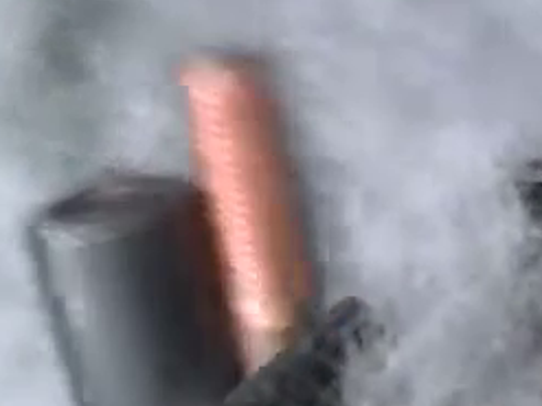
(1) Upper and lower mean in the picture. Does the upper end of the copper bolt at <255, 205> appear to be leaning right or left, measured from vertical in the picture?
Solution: left
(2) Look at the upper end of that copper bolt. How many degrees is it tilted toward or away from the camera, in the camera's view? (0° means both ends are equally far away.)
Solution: 16° toward
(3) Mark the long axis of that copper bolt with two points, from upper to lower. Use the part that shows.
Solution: <224, 52> and <286, 359>
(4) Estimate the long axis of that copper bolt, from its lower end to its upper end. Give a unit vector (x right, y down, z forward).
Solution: [-0.19, -0.95, -0.26]
